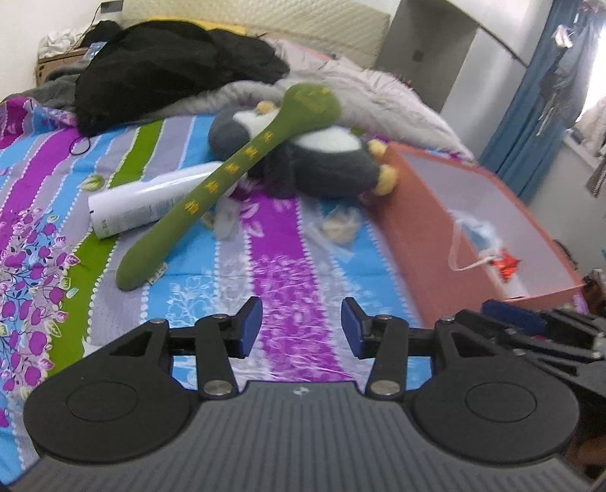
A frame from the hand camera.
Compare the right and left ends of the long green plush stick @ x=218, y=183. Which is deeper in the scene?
right
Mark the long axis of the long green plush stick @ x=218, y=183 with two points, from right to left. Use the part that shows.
x=330, y=91 and x=118, y=288
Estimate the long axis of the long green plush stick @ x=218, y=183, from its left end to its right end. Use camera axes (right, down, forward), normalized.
x=0.54, y=-0.71, z=0.45
